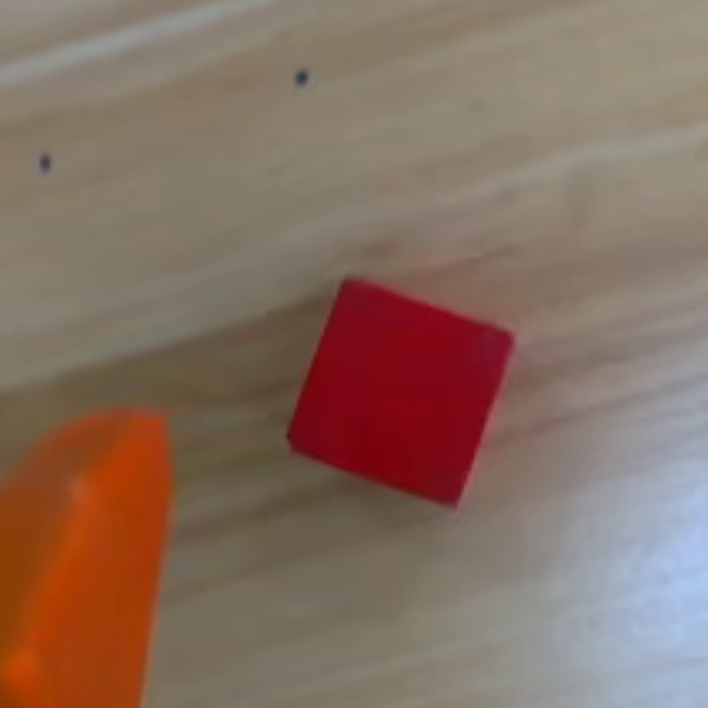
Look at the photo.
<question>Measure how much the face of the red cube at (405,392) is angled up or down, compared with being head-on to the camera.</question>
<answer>down by 11 degrees</answer>
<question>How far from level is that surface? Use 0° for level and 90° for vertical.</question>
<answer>10 degrees</answer>
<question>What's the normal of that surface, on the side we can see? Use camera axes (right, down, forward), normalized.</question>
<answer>x=-0.15, y=0.16, z=-0.98</answer>
